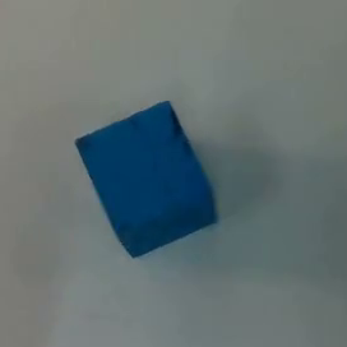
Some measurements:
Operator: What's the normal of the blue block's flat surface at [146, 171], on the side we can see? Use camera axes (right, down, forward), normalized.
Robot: x=-0.08, y=-0.36, z=-0.93
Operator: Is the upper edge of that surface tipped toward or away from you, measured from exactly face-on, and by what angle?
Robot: Away by 21°.
